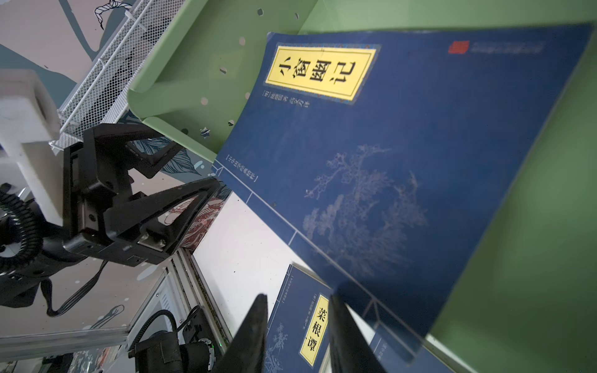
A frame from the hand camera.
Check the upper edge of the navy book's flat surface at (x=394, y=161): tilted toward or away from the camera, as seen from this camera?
Away.

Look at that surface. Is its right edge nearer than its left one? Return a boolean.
True

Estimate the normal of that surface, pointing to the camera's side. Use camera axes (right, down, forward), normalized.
[-0.59, -0.27, -0.77]

